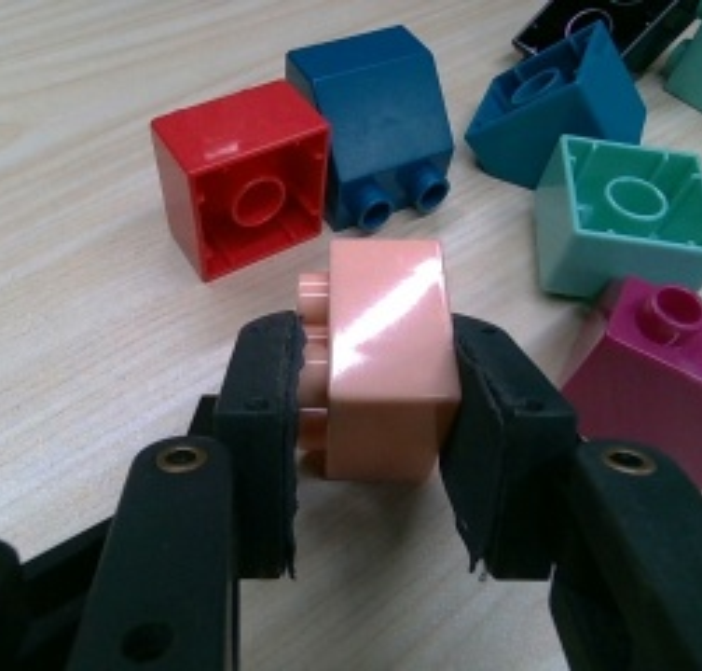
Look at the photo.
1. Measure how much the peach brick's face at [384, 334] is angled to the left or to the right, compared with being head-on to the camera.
7 deg right
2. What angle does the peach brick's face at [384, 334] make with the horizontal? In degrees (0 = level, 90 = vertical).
4 deg
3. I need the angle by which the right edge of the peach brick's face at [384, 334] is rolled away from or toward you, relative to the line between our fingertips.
0 deg
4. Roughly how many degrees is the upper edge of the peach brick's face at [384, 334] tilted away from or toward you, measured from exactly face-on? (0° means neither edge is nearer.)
38 deg away
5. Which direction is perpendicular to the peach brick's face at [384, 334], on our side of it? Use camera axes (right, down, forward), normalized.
(0.05, -0.62, -0.79)
